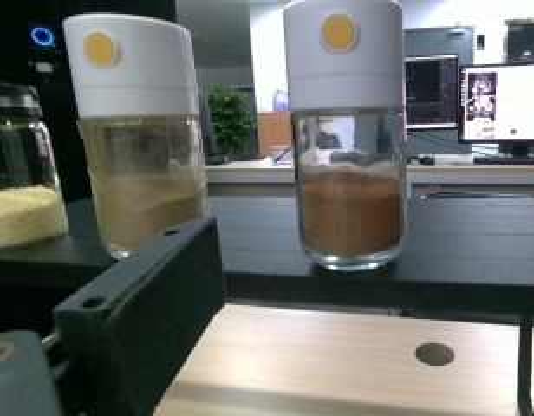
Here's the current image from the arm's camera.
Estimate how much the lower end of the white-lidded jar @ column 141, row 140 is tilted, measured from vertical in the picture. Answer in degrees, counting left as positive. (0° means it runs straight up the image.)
-6

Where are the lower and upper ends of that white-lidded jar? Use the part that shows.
column 152, row 253 and column 129, row 15

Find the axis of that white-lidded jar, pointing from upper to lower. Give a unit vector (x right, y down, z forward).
(0.02, 0.97, 0.25)

